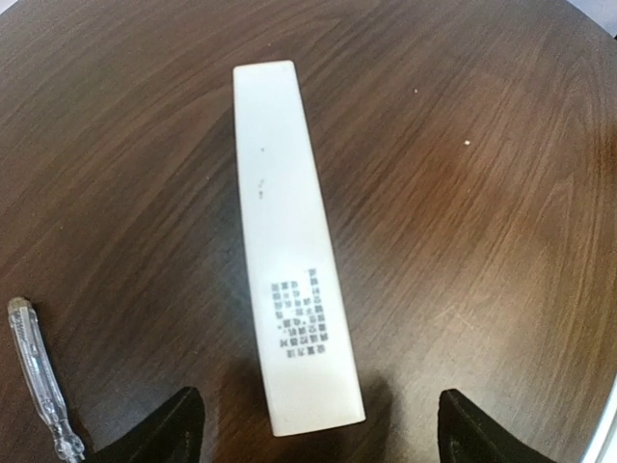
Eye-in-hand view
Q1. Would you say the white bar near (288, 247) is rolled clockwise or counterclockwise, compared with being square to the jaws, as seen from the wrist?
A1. Counterclockwise.

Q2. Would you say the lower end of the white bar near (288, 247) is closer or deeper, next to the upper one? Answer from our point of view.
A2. Closer.

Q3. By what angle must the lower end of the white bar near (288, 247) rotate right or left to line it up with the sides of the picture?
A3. Turn it 8 degrees left.

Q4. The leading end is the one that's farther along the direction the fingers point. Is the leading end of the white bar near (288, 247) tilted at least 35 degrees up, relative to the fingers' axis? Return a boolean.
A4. True

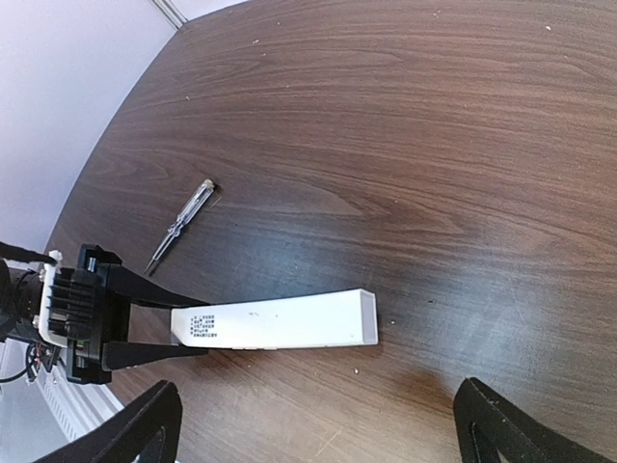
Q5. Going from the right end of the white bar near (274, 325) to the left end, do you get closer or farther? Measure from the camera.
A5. Farther.

